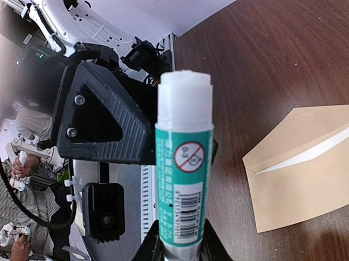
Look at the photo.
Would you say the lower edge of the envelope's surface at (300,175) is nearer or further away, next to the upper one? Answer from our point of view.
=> Nearer.
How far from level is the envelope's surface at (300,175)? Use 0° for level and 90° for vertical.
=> 1°.
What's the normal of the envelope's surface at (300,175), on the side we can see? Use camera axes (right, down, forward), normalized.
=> x=-0.65, y=-0.37, z=-0.67
